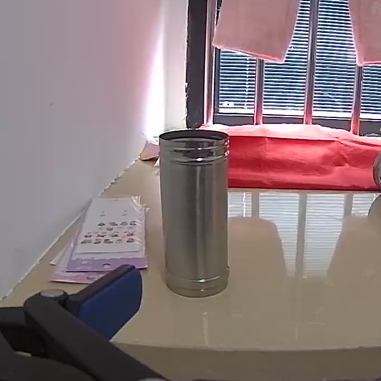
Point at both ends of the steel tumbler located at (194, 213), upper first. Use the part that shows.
(194, 129) and (196, 297)
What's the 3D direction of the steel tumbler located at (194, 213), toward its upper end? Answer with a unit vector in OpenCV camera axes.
[-0.01, -0.96, -0.27]
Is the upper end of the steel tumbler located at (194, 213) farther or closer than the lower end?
closer
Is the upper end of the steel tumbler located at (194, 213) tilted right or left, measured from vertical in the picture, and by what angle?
left by 1°
